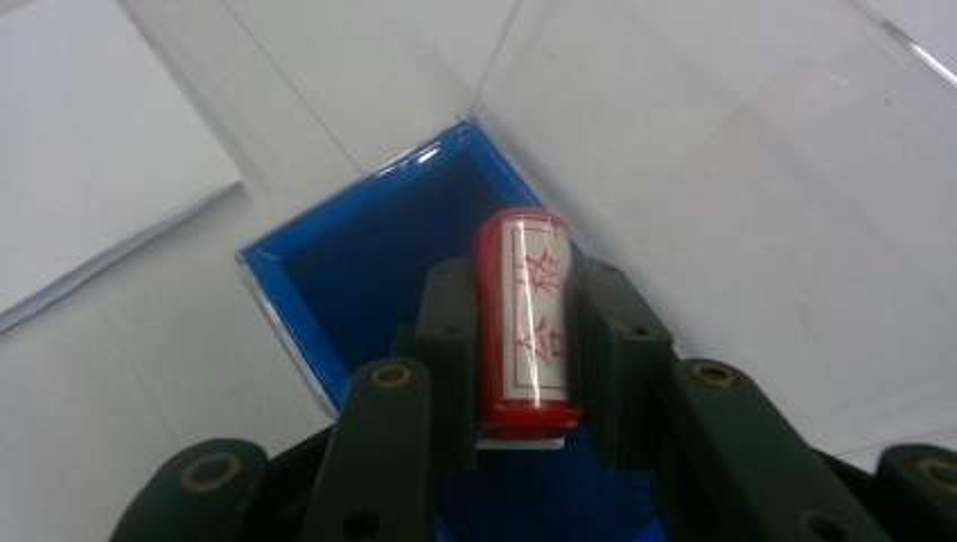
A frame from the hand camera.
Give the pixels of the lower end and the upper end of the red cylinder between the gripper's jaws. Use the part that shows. x=524, y=440 and x=527, y=208
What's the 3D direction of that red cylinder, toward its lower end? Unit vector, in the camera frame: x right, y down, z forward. x=-0.04, y=0.93, z=-0.36
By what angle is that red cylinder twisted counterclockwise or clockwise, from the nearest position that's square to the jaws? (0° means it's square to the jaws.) 3 degrees clockwise.
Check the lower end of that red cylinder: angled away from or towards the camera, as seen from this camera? Towards.
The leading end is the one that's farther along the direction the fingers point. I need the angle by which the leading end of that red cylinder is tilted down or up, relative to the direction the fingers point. 51 degrees up.
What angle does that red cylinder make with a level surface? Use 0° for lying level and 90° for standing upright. 2 degrees.
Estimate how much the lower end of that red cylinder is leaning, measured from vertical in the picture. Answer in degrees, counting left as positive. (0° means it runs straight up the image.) 1
